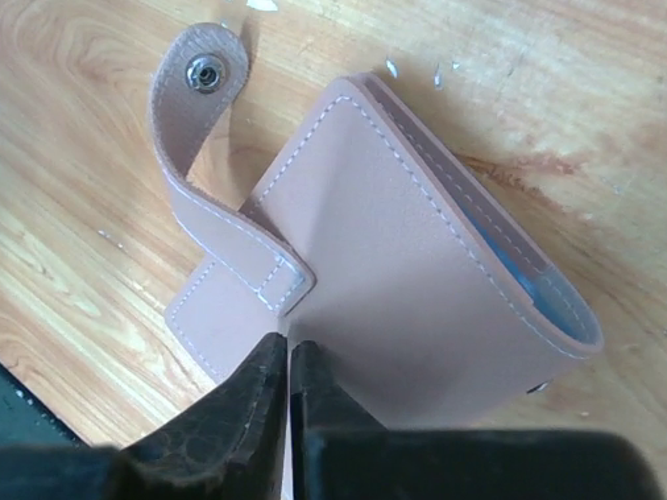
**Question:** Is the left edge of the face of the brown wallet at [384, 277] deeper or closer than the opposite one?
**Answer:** Deeper.

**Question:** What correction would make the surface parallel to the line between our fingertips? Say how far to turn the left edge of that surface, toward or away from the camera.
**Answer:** Turn it 37 deg toward the camera.

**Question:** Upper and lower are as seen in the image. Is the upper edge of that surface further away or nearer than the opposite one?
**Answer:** Nearer.

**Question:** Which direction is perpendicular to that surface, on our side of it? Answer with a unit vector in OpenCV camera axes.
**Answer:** [-0.58, 0.24, -0.78]

